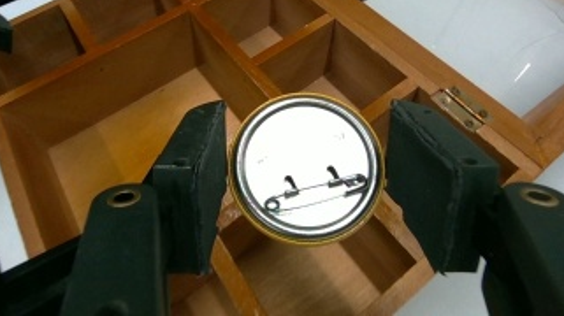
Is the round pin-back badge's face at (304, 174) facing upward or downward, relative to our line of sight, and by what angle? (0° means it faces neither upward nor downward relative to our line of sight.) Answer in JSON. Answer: {"direction": "up", "degrees": 13}
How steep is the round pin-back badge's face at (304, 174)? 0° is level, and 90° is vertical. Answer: 12 degrees
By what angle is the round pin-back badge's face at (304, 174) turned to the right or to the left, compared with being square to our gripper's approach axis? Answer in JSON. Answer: {"direction": "left", "degrees": 1}
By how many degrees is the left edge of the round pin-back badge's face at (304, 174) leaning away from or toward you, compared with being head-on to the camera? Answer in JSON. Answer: {"direction": "toward", "degrees": 4}
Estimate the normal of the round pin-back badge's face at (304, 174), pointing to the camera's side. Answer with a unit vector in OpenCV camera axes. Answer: (0.01, -0.27, -0.96)
